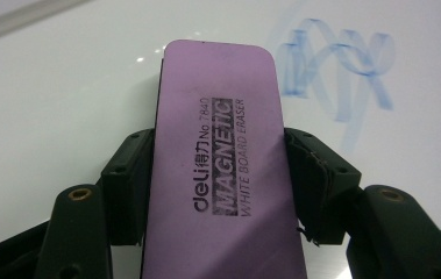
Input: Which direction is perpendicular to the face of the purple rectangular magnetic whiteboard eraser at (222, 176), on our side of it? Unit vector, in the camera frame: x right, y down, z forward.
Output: x=0.17, y=-0.40, z=-0.90
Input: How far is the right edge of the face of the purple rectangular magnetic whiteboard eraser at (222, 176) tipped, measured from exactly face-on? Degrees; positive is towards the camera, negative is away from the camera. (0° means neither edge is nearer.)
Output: -11
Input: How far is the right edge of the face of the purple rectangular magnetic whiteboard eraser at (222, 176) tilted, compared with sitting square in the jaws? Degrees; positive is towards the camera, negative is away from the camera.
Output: -5
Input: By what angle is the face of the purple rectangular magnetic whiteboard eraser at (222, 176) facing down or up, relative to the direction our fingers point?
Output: up by 41°
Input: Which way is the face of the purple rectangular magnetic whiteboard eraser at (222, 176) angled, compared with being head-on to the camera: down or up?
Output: up
